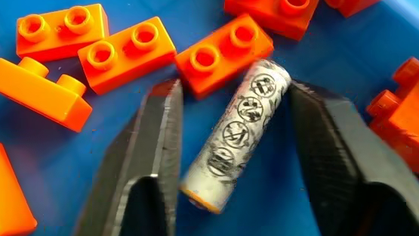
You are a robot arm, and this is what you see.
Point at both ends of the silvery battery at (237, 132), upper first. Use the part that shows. (277, 64) and (195, 204)
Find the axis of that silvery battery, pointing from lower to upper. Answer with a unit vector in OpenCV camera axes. x=0.52, y=-0.81, z=0.25
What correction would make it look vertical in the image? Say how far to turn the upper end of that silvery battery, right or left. Turn it 30° left.
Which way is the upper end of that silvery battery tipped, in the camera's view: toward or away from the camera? Away from the camera.
